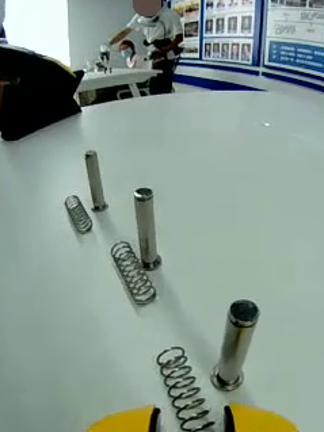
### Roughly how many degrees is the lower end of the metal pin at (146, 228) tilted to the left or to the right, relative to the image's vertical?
5 degrees to the right

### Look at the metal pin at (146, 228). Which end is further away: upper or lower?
the lower end

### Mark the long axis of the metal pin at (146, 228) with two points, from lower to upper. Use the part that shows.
(150, 269) and (143, 188)

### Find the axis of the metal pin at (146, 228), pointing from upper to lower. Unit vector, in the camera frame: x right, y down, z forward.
x=0.04, y=0.83, z=0.55

